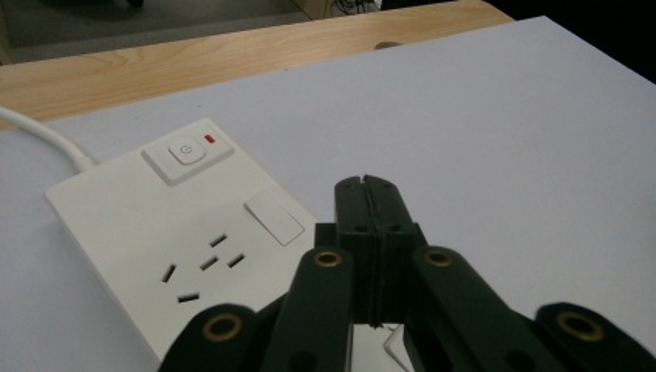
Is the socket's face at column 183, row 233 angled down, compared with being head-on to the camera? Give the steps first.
Normal (right, down, forward): [0.17, -0.59, -0.79]
Result: no
